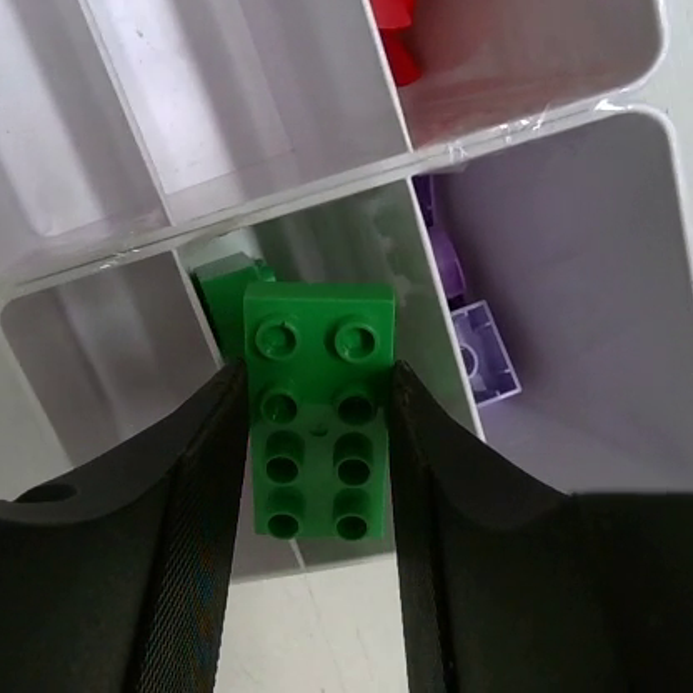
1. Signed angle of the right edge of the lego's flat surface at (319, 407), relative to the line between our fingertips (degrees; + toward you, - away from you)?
1
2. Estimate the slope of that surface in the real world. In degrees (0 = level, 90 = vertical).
19 deg.
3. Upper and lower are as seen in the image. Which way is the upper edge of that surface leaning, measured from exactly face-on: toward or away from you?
Toward.
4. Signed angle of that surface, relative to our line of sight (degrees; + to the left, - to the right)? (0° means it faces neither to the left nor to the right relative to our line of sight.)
4
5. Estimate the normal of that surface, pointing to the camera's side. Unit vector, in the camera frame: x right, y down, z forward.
[-0.03, 0.40, -0.92]
